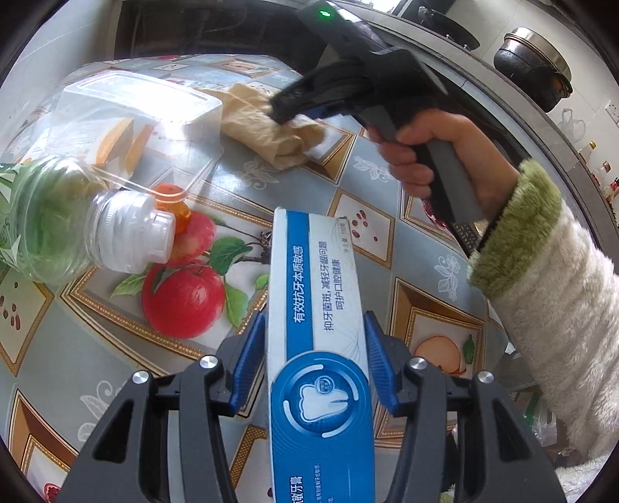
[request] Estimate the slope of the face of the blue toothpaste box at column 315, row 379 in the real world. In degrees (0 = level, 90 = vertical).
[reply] 10°
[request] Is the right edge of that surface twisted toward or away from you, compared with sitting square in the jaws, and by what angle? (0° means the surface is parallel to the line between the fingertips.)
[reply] away by 11°
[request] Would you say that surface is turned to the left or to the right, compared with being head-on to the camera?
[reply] right
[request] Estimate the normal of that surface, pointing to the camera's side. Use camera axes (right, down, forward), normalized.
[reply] x=0.21, y=-0.59, z=-0.78
